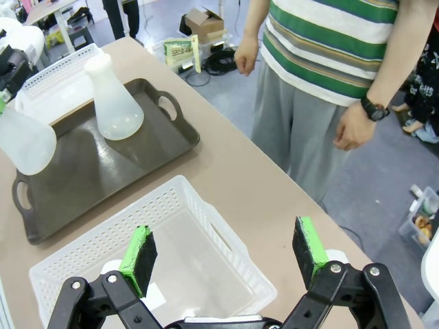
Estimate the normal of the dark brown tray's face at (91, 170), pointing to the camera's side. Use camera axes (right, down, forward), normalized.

[-0.04, -0.57, -0.82]

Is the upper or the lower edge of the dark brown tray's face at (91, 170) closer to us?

the lower edge

